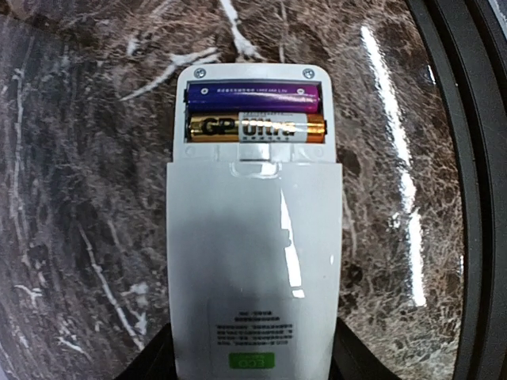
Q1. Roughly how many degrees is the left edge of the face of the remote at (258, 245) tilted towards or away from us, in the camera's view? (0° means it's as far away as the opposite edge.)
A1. 1° towards

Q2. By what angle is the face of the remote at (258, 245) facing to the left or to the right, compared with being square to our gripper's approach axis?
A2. 1° left

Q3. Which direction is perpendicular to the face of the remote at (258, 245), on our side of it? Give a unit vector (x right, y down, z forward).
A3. x=-0.01, y=-0.07, z=-1.00

